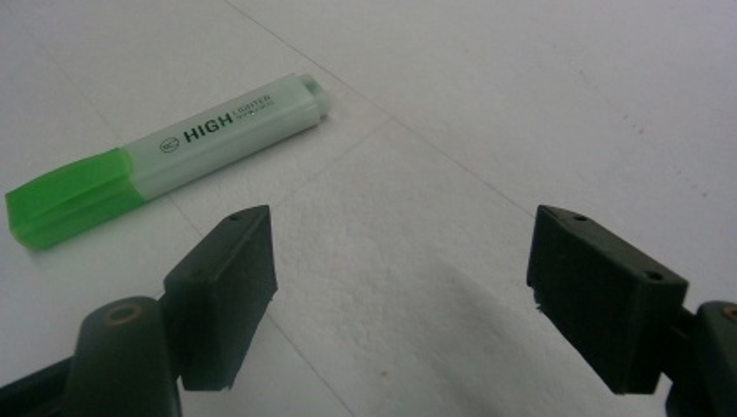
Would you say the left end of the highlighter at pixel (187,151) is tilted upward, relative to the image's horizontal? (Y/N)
N
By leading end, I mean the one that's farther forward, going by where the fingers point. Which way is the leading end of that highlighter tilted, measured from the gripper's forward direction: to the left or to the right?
To the right.
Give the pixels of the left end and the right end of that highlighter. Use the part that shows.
(8,229) and (324,91)
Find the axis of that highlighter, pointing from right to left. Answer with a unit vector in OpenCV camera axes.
x=-0.83, y=0.47, z=-0.30
